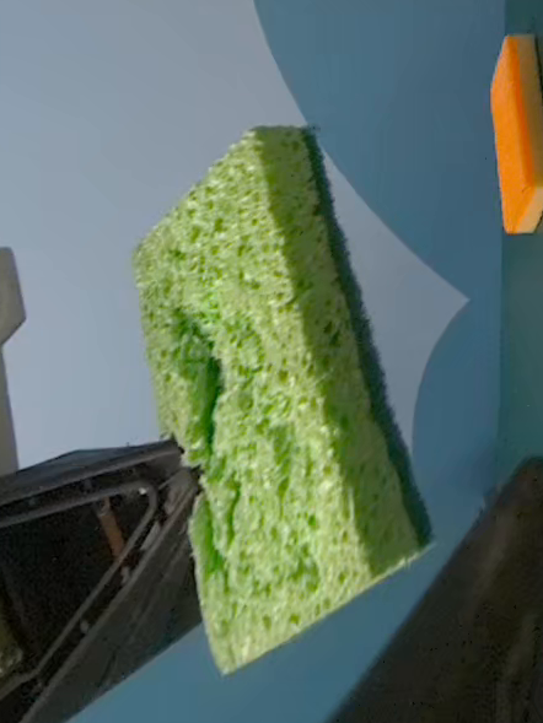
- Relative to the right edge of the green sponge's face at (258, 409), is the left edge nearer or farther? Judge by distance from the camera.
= Farther.
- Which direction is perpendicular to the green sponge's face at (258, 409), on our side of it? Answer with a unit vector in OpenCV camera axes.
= [-0.86, 0.15, -0.50]
